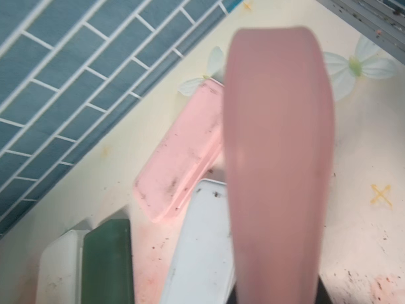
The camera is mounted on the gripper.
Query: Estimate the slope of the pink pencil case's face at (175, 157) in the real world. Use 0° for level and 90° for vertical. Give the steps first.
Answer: Normal (right, down, forward): [-0.61, -0.30, -0.73]
Up: [-0.62, -0.29, -0.72]
Result: 1 deg
